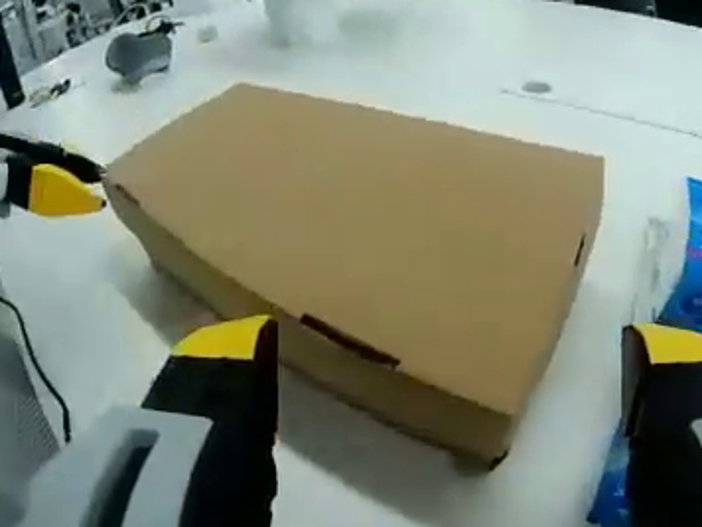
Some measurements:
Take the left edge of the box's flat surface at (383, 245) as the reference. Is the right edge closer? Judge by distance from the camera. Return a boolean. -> true
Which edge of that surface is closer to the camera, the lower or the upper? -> lower
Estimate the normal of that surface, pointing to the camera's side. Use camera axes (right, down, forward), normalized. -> (-0.17, -0.68, -0.72)
